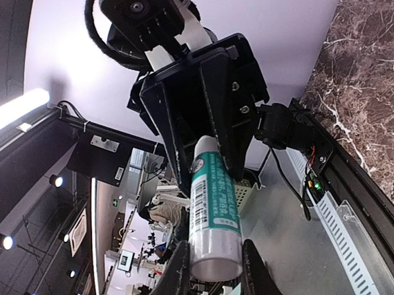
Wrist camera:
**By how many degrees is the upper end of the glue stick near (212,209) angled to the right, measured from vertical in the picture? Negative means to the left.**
-5

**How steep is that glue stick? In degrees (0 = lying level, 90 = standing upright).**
7 deg

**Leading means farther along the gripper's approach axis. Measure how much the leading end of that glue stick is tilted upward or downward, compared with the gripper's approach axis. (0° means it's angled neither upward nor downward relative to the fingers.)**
9 deg upward

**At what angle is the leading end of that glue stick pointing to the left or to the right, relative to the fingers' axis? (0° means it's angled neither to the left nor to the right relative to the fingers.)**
4 deg to the left

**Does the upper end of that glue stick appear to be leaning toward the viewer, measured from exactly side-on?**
No

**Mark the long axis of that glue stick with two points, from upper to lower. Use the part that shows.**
(206,136) and (218,281)

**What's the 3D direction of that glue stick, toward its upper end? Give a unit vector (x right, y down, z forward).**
x=-0.01, y=-0.62, z=0.79

